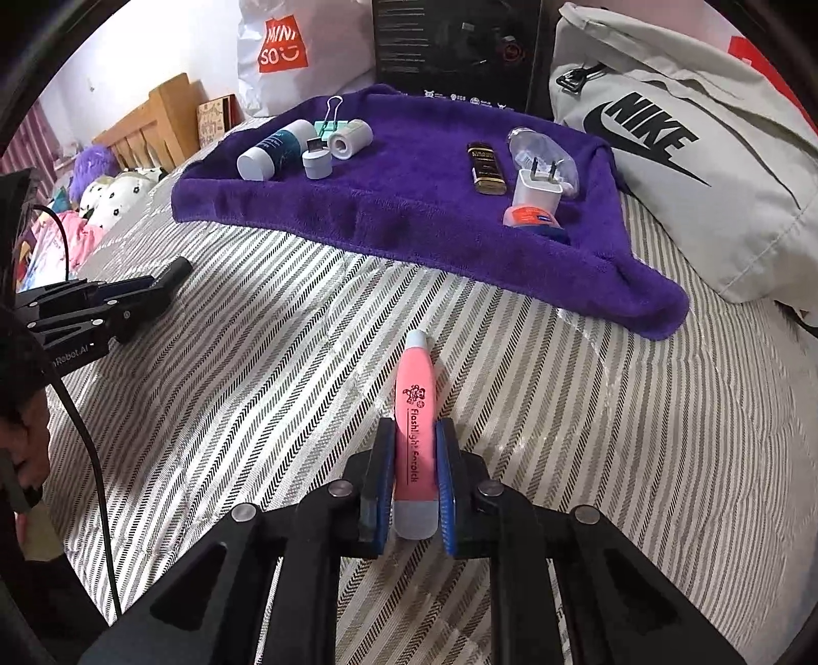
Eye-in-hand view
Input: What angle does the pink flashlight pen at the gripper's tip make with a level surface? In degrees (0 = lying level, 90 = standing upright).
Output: 2°
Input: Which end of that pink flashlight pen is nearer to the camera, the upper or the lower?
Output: lower
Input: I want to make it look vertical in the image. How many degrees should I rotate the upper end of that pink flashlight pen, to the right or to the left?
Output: turn it 1° right
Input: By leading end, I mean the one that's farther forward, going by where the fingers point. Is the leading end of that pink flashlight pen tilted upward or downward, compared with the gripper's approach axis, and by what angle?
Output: 43° up
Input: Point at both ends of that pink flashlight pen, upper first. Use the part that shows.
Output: (413, 330) and (416, 539)
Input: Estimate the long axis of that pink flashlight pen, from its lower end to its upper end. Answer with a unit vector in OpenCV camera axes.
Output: x=0.00, y=-0.82, z=0.57
